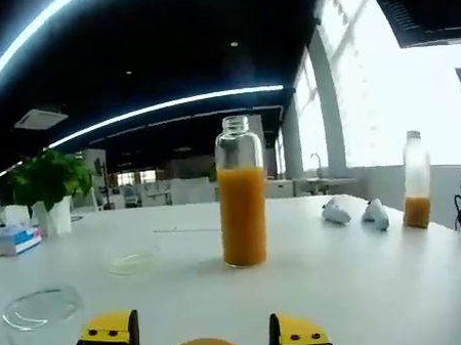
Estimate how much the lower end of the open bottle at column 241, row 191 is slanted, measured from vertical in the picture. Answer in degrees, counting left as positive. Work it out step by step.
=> Ends: lower column 246, row 266; upper column 234, row 116
Result: -5
